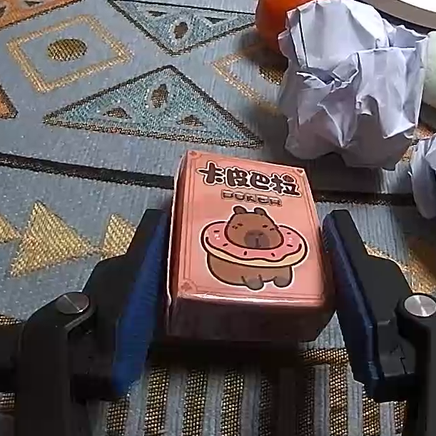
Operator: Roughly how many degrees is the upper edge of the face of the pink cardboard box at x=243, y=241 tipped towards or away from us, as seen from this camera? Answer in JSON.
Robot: {"direction": "away", "degrees": 34}
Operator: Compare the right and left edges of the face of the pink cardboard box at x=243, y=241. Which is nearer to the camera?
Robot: Left
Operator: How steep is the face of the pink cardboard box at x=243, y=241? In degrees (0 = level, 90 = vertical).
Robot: 9 degrees
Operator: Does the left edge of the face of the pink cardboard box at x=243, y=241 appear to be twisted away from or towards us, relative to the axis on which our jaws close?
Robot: Towards
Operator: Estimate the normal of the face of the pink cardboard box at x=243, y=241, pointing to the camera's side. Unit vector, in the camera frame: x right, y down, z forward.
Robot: [0.16, -0.59, -0.79]
